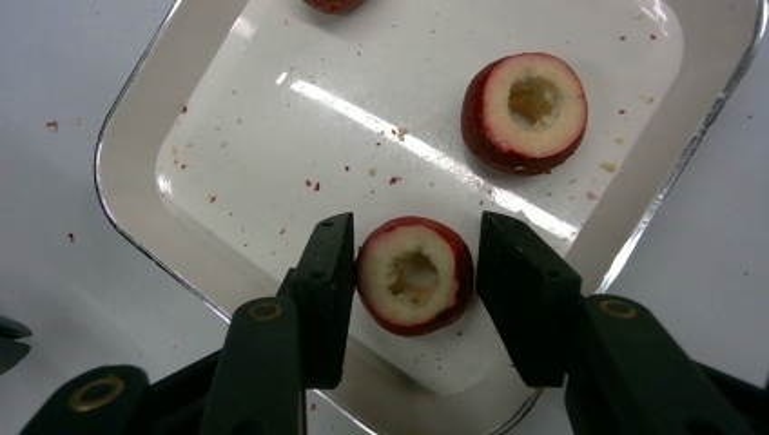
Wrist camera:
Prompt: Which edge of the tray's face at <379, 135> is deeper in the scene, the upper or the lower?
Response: The upper edge

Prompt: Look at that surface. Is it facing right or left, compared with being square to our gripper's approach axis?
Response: Left

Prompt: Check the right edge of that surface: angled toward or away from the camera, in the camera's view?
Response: Toward the camera

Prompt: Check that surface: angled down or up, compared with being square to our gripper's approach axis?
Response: Up

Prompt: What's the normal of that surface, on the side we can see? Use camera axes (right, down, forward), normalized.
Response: [-0.22, -0.11, -0.97]

